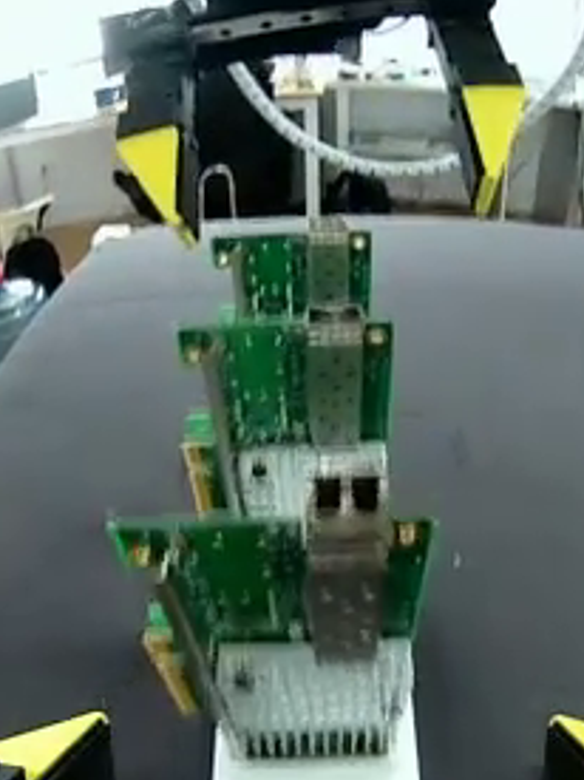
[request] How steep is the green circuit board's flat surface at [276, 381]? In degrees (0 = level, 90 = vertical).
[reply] 87 degrees
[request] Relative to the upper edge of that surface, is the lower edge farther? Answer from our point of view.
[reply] yes
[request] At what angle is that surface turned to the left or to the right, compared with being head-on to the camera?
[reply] 3 degrees left
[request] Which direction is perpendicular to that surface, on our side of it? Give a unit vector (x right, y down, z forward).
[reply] x=-0.03, y=0.53, z=-0.85
